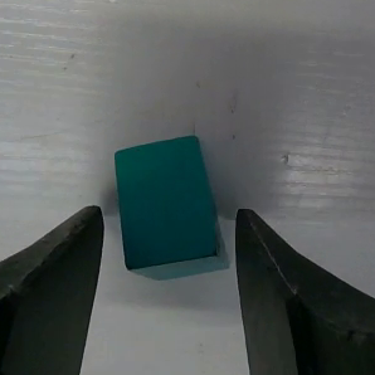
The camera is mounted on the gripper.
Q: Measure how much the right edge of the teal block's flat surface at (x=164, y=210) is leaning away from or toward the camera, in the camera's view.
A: 5 degrees toward
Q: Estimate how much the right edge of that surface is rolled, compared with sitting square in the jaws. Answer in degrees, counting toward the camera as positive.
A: 2
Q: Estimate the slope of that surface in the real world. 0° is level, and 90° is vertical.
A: 41 degrees
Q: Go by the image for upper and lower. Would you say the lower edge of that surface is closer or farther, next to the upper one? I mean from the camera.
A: closer
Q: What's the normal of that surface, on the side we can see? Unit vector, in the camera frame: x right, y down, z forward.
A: x=-0.05, y=-0.19, z=-0.98
